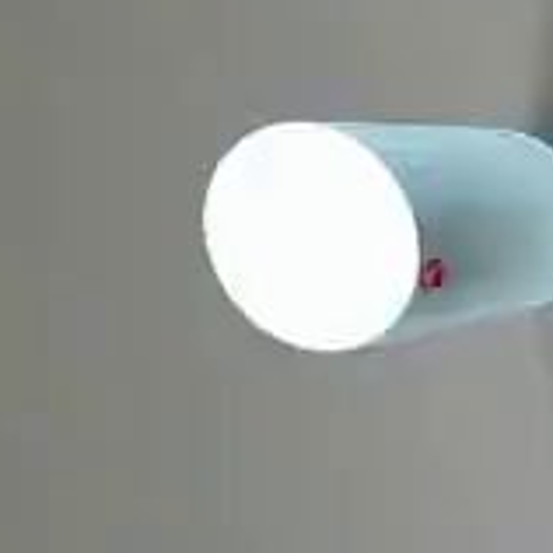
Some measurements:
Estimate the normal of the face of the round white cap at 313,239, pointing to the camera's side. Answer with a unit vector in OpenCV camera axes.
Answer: x=-0.54, y=0.08, z=-0.84
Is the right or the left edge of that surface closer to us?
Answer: The right edge.
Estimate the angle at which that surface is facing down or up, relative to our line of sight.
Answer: Down by 4 degrees.
